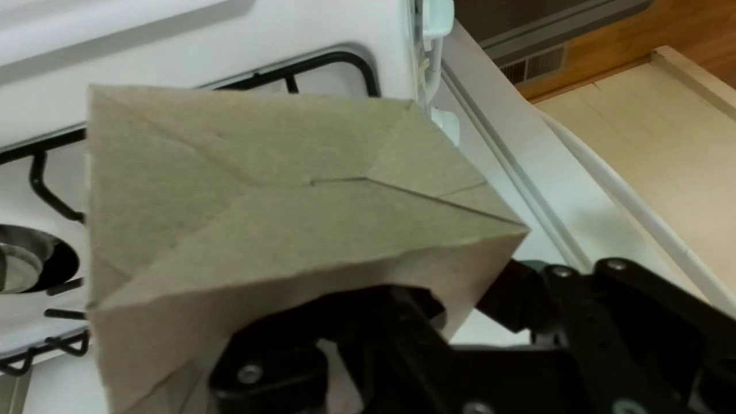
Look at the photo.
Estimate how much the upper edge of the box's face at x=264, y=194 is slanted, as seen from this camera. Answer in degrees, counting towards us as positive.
-49

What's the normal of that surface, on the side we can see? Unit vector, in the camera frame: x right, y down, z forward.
(0.21, -0.74, -0.64)

